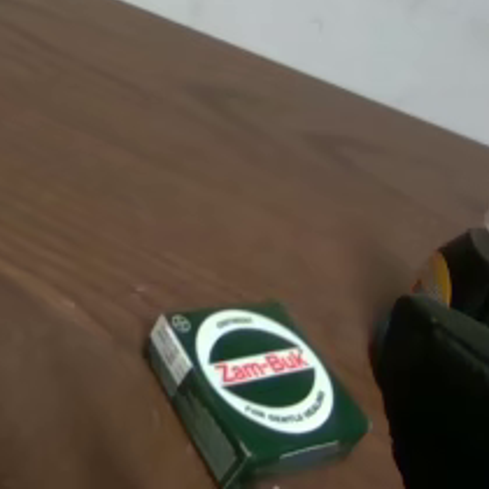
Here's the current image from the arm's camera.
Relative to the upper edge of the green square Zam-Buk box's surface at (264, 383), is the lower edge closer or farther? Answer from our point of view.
closer

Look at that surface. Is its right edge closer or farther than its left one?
farther

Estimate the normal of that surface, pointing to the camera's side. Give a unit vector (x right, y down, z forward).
x=0.39, y=-0.70, z=-0.60

